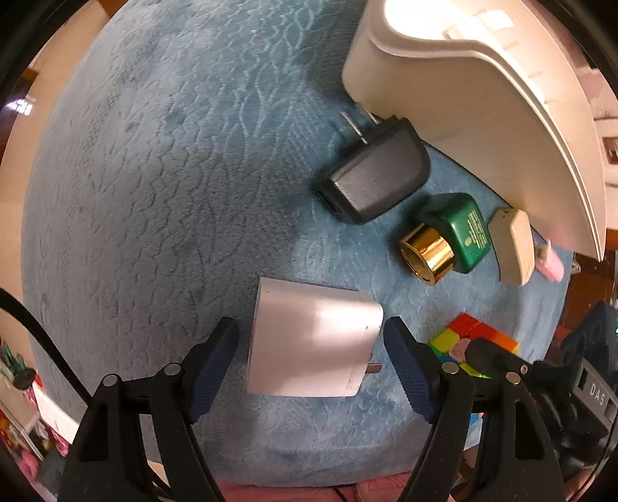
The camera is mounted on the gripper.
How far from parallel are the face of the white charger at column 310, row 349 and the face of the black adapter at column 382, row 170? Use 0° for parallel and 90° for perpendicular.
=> 4°.
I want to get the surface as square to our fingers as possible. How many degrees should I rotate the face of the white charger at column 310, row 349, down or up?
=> Turn it down by 7°.
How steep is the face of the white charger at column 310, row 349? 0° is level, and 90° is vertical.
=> 0°.
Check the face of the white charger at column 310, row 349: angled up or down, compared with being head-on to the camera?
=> Down.
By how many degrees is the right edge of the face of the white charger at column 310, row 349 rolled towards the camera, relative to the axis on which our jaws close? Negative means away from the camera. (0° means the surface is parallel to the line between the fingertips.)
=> -10
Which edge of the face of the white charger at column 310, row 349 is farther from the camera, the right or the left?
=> Right.
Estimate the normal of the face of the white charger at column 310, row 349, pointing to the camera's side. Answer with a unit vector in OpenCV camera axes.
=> (0.19, 0.12, -0.98)
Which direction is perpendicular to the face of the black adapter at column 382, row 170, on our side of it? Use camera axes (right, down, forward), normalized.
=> (0.17, 0.18, -0.97)
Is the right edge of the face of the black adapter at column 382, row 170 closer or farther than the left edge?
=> Farther.
